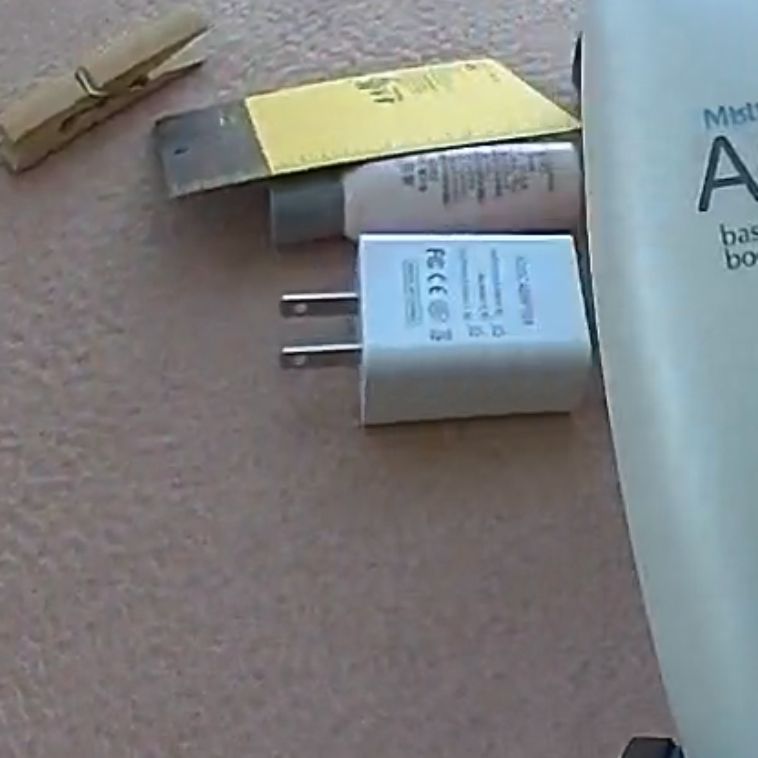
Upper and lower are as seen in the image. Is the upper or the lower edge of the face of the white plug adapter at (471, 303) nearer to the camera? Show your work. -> Normal (right, down, forward): [0.04, -0.53, -0.84]
Result: The lower edge
